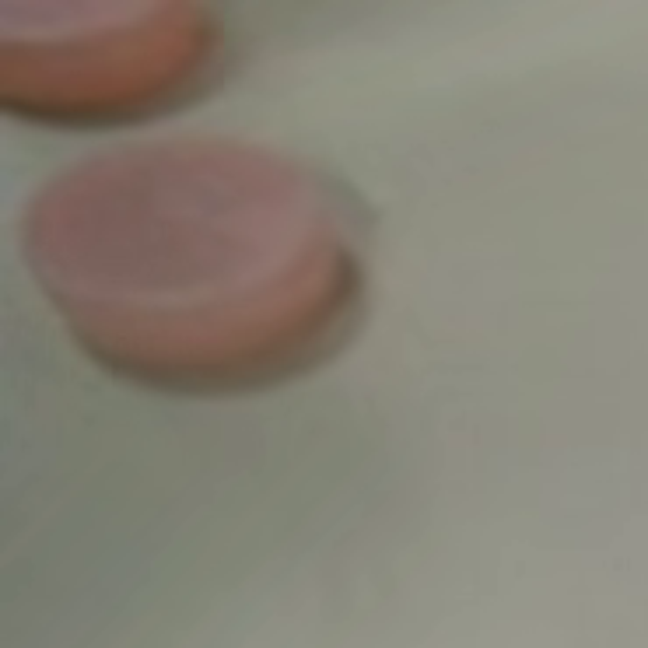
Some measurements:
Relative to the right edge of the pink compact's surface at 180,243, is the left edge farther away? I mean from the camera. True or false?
True
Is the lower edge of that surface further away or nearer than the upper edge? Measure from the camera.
Nearer
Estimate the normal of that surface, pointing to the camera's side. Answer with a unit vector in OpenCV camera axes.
x=-0.23, y=-0.75, z=-0.62
